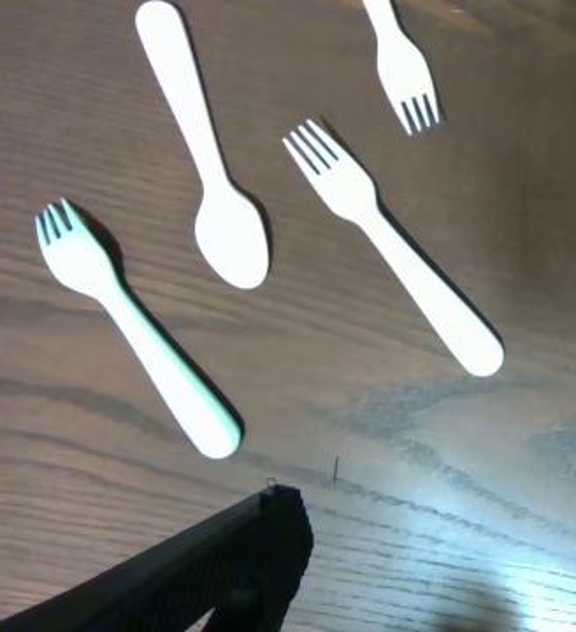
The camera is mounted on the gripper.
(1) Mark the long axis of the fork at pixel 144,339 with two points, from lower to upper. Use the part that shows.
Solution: 232,453 and 40,207
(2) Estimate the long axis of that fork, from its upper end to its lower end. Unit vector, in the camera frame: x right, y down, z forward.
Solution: [0.55, 0.79, -0.25]
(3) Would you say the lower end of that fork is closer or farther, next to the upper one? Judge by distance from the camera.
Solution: closer
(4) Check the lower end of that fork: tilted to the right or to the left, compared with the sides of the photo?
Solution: right
